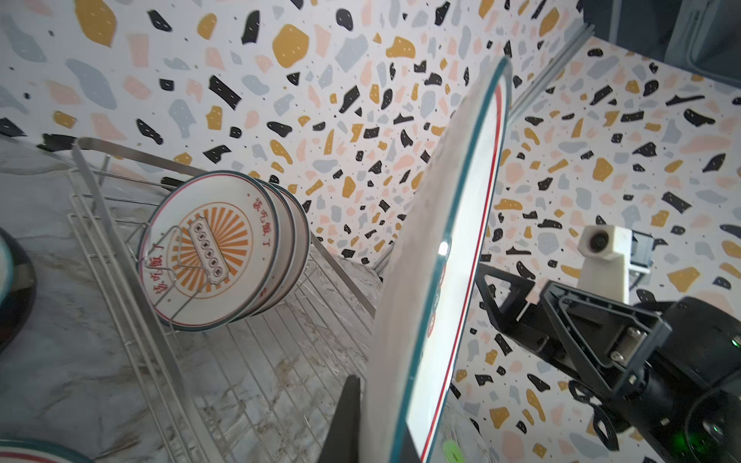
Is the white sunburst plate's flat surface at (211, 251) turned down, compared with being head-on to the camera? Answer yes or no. no
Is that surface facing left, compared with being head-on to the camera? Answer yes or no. yes
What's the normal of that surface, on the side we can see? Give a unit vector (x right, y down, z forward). [-0.12, -0.30, -0.94]
